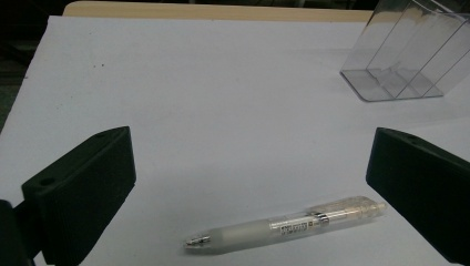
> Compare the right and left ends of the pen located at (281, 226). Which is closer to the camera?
the left end
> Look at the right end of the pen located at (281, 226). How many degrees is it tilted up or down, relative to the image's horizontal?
up by 12 degrees
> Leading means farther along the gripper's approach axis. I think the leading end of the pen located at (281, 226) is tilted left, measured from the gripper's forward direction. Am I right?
no
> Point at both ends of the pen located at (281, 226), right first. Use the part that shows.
(385, 202) and (184, 247)
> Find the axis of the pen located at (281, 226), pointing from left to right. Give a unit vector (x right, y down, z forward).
x=0.95, y=-0.07, z=0.31
